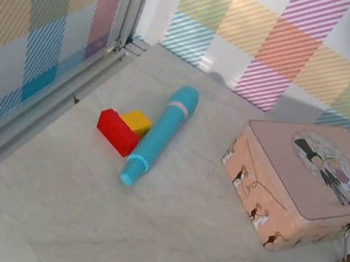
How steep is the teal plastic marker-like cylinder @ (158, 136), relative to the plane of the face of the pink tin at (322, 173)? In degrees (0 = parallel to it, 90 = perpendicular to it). 4°
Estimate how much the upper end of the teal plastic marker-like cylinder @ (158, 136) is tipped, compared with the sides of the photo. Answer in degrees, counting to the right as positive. 37
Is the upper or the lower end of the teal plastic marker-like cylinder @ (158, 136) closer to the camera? the lower end
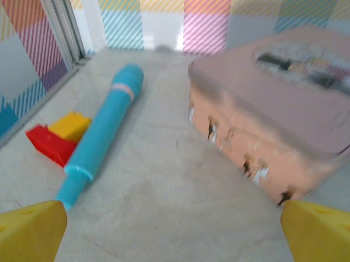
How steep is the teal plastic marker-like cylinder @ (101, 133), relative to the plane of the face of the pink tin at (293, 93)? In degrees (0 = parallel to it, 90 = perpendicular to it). 4°
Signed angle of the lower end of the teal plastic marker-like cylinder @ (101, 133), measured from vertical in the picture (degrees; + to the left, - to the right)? 27
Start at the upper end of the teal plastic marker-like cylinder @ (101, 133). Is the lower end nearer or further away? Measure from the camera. nearer
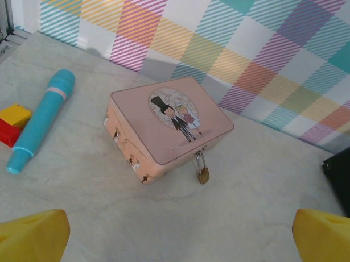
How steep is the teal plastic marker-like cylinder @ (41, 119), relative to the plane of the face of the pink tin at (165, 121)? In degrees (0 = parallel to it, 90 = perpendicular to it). 5°
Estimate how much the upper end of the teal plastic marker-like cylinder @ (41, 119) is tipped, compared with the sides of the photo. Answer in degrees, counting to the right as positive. 29
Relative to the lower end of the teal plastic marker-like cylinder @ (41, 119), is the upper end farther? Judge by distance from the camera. yes
